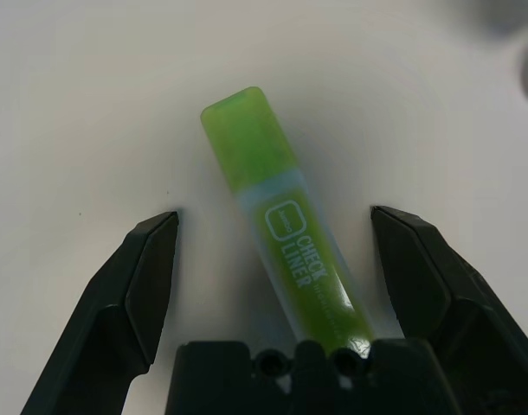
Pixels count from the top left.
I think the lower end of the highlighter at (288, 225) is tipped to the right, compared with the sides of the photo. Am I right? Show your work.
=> Ends: lower (351, 362); upper (228, 96)
Result: yes
